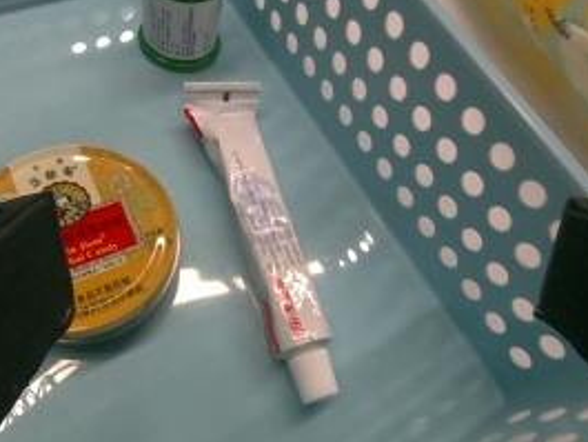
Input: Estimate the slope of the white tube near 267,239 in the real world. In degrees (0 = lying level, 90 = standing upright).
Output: 4 degrees
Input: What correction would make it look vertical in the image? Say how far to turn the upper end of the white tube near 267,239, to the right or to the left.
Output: Turn it 18 degrees right
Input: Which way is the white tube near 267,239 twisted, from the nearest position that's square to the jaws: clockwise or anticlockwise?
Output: Anticlockwise
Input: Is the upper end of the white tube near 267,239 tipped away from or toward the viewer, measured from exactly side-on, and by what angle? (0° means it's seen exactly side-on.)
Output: 28 degrees away
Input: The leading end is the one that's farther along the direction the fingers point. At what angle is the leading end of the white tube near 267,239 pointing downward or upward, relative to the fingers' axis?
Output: 48 degrees up
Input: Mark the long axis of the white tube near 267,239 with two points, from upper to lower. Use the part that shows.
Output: 213,74 and 320,400
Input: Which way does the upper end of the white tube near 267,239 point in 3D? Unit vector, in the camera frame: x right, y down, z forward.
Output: [-0.31, -0.84, 0.44]
